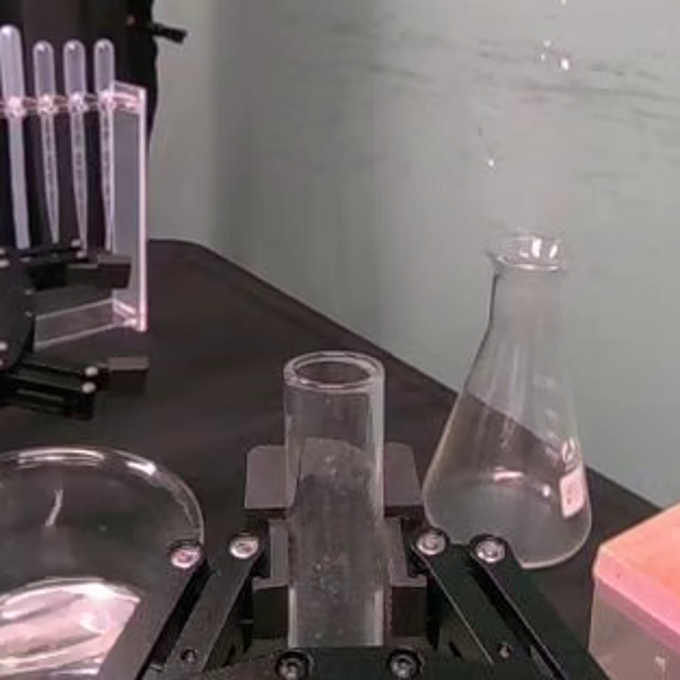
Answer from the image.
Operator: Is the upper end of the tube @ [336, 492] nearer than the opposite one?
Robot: Yes
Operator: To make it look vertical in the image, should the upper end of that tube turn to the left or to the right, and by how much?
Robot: 0 deg
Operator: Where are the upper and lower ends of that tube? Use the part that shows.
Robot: [337, 351] and [336, 647]
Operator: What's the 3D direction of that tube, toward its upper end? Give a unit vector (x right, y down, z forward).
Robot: [0.01, -1.00, -0.07]
